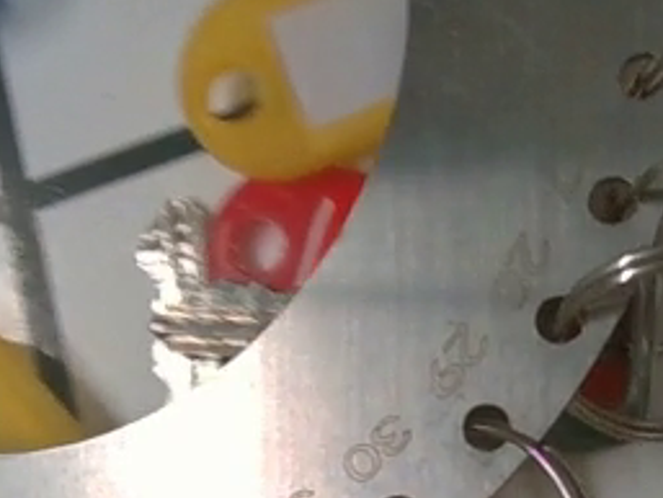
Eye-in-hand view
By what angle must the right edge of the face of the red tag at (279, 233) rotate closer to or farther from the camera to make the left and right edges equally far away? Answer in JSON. {"turn": "farther", "degrees": 25}
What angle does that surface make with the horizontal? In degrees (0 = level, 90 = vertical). 9°
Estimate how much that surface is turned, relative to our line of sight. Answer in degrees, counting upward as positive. 14
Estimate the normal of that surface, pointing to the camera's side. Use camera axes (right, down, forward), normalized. x=-0.36, y=-0.20, z=-0.91
